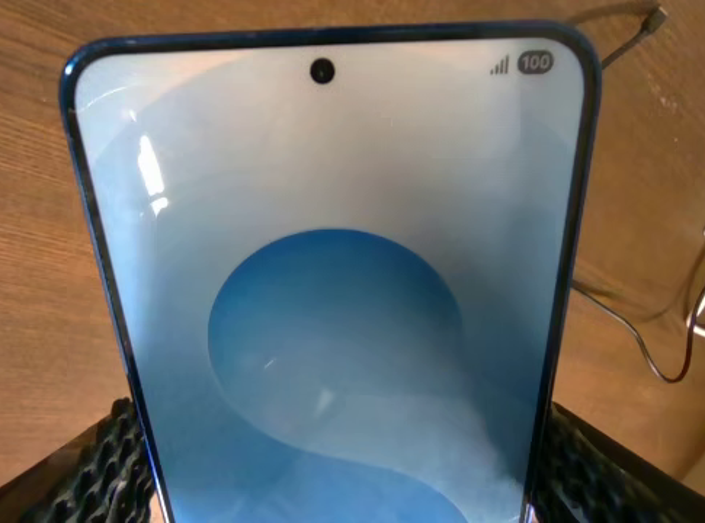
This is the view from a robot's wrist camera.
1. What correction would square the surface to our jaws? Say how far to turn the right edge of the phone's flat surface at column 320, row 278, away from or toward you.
turn it away from me by 1 deg
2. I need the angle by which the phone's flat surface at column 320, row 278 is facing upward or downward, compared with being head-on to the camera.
down by 24 deg
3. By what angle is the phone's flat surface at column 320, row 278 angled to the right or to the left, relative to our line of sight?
left by 5 deg
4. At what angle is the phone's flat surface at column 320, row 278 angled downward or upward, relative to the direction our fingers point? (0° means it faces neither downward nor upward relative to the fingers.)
up by 4 deg
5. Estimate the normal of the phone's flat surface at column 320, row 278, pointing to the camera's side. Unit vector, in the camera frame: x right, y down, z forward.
[-0.02, 0.37, -0.93]
